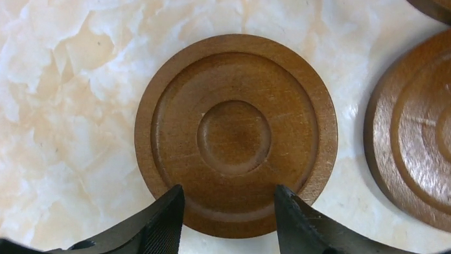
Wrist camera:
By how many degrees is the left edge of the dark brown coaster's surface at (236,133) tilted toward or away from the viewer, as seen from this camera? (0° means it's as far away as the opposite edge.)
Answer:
3 degrees away
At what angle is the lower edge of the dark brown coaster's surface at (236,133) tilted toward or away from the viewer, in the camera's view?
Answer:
1 degree toward
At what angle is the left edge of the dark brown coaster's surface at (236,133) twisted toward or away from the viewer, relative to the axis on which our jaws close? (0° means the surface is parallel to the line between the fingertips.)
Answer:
4 degrees away
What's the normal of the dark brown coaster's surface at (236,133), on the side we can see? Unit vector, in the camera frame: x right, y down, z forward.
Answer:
[-0.08, -0.04, -1.00]
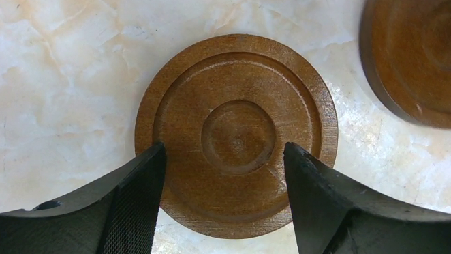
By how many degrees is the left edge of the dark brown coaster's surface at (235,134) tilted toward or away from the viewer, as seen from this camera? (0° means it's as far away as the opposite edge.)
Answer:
7 degrees toward
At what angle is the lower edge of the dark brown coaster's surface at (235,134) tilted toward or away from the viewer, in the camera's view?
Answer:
8 degrees away
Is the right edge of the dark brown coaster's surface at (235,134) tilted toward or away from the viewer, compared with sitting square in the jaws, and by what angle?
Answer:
4 degrees away
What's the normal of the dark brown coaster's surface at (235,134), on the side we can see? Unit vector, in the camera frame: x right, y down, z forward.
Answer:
[0.08, 0.11, -0.99]
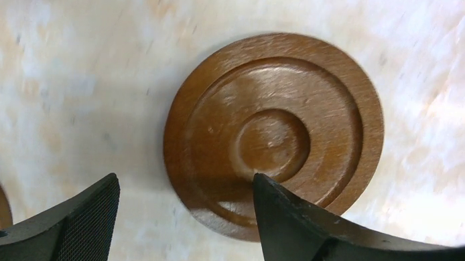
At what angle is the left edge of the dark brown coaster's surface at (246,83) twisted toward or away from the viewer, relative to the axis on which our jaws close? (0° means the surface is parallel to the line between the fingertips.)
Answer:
3 degrees away
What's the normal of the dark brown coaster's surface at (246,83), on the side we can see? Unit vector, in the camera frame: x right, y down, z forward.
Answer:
[0.11, 0.23, -0.97]
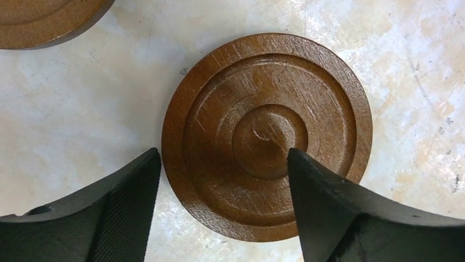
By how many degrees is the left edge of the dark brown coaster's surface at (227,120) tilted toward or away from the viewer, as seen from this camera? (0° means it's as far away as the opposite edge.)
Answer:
7 degrees toward
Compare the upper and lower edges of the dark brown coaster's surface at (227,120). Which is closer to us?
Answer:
upper
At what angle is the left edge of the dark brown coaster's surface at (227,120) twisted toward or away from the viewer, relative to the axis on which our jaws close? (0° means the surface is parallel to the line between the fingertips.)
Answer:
6 degrees toward
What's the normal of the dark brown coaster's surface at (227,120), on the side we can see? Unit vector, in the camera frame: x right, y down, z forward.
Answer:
[0.13, 0.23, -0.96]
